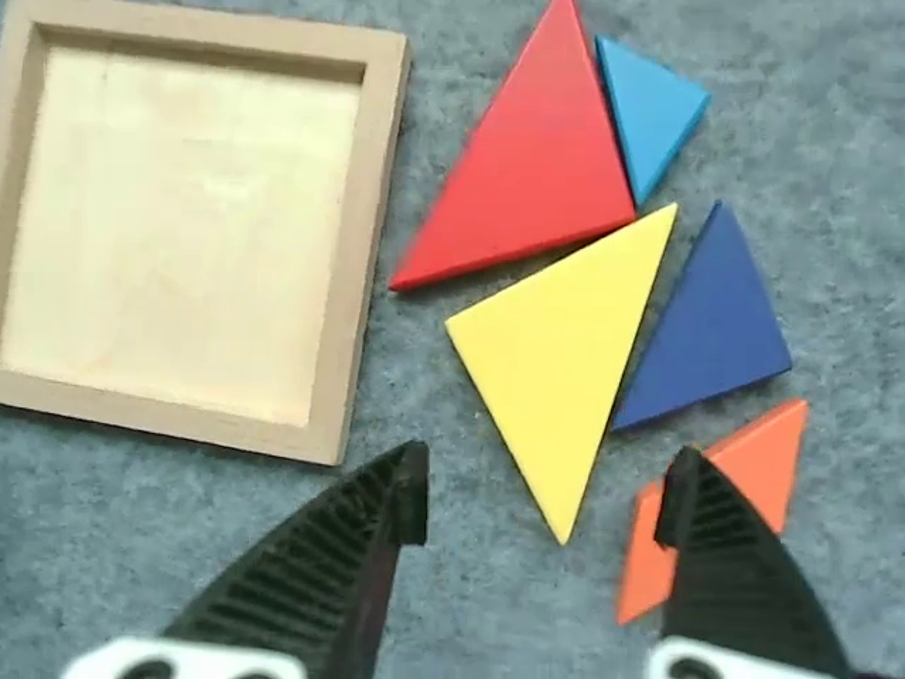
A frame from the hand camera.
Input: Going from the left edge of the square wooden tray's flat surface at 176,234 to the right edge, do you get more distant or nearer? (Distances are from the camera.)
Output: Nearer.
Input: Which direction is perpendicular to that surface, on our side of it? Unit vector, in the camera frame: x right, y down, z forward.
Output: [-0.15, 0.00, -0.99]
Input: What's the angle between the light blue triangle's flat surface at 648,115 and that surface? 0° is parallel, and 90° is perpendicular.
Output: 1°.
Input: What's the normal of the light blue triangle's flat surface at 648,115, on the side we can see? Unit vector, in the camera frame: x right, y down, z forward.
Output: [-0.14, -0.02, -0.99]
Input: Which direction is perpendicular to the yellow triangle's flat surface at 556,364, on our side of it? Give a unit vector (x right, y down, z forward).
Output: [-0.18, 0.01, -0.98]
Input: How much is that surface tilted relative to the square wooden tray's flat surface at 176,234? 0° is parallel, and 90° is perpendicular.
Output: 2°.
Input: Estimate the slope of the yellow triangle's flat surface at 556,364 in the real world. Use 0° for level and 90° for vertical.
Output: 3°.
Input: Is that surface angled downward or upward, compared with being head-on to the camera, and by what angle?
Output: 3° downward.
